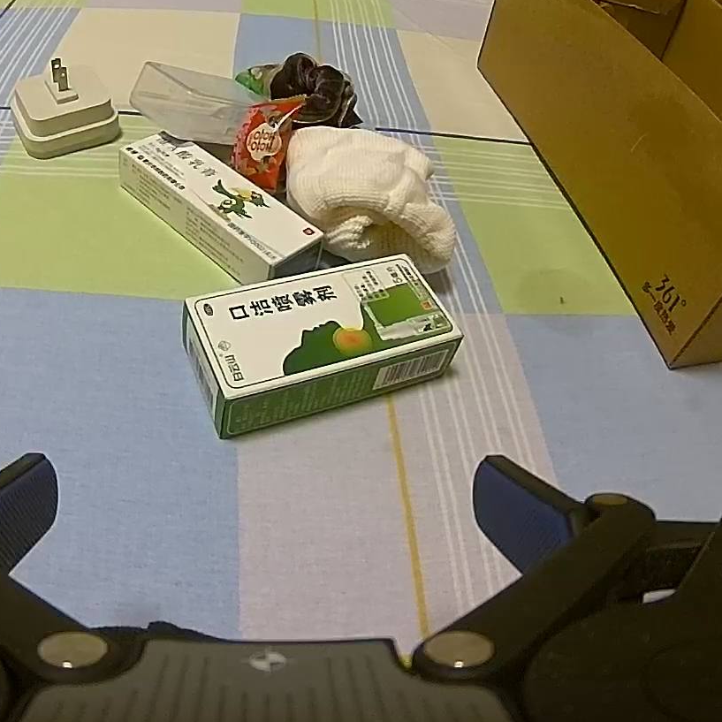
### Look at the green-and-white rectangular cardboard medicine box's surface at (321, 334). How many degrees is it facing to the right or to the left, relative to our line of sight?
13° right.

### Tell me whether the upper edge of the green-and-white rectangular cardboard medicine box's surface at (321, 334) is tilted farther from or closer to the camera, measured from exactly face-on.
Farther.

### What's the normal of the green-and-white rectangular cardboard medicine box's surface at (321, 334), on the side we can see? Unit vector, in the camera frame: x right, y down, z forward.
[0.22, -0.60, -0.77]

